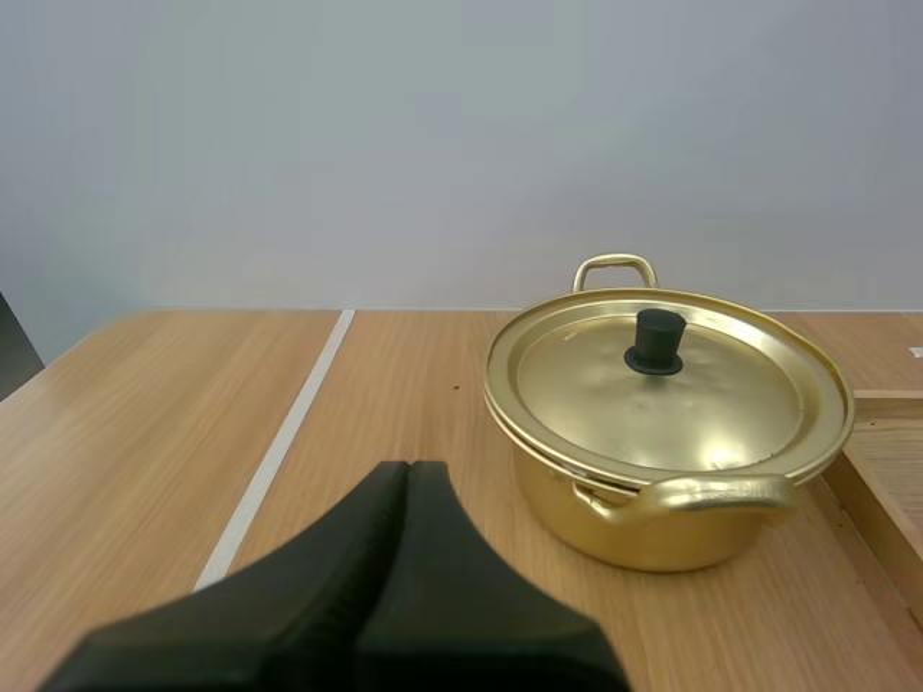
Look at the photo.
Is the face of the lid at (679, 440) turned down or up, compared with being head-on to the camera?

Up.

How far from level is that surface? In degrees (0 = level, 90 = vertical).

2°.

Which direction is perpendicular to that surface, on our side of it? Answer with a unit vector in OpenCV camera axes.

(-0.07, -0.86, -0.51)

